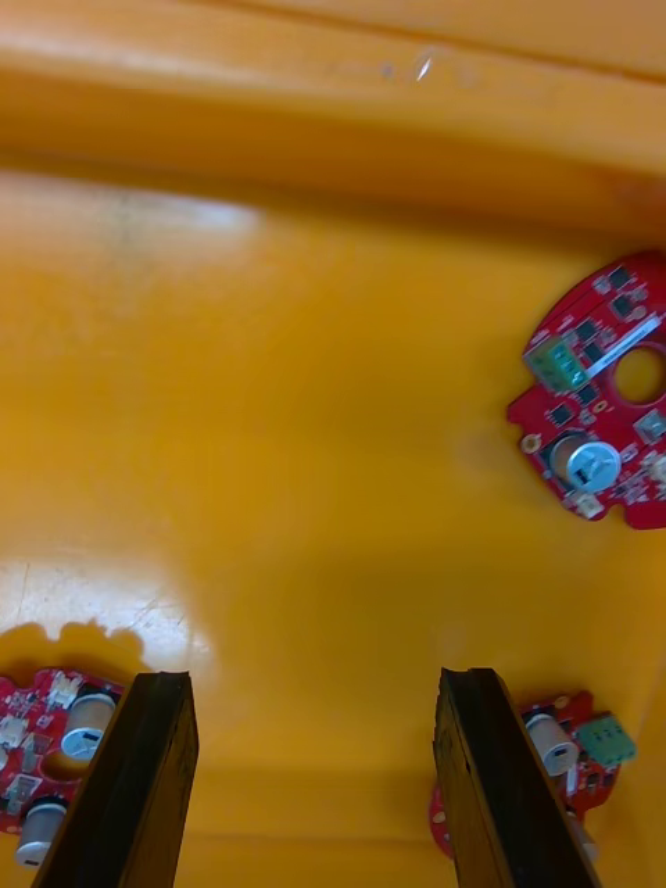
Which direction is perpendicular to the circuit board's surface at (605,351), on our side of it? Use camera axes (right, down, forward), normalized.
x=-0.01, y=0.18, z=-0.98
